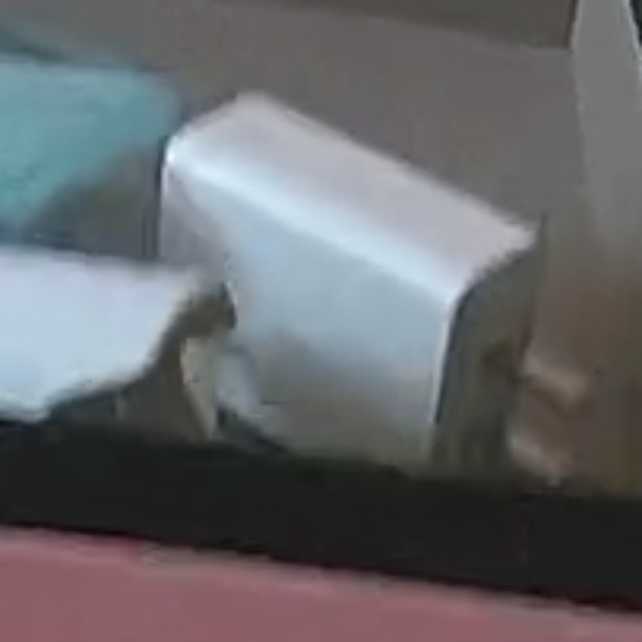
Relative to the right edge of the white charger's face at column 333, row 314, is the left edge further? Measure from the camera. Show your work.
Normal (right, down, forward): (-0.56, 0.31, -0.77)
Result: yep
